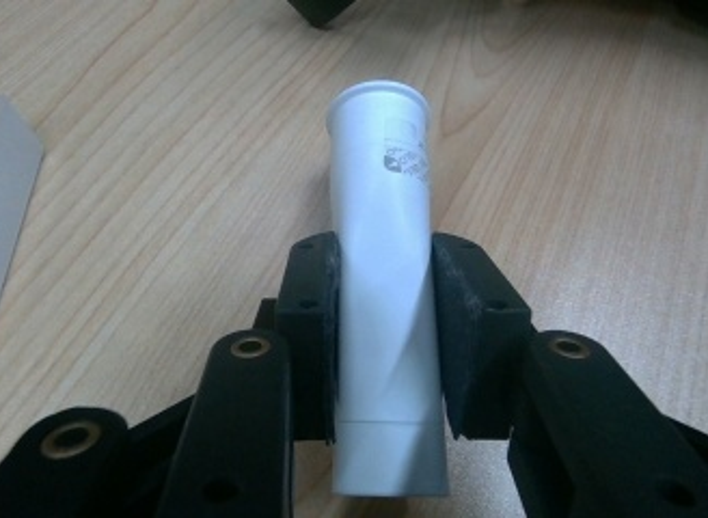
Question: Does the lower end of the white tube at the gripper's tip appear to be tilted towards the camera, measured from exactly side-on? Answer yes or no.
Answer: Yes

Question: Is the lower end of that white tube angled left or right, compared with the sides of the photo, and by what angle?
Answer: Right by 2°

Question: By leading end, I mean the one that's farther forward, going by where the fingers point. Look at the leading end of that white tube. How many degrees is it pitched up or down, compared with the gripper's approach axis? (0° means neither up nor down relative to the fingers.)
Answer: Up by 47°

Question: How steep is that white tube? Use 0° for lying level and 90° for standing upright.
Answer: 3°

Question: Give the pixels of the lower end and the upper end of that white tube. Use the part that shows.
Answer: (393, 496) and (379, 80)

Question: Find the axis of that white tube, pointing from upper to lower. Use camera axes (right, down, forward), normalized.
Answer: (0.00, 0.90, -0.43)

